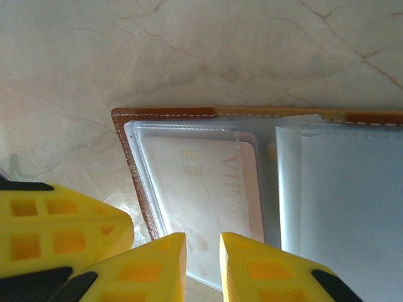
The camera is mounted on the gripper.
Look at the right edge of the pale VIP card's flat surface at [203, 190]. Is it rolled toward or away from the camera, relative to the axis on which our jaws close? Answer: Toward
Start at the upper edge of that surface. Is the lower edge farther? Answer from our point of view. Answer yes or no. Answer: Yes
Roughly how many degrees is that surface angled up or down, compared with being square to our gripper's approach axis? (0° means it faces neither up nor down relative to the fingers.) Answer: Down by 1 degree
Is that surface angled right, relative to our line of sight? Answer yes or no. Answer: No
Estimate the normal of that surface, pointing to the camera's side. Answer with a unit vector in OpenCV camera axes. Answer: (-0.54, 0.39, -0.75)
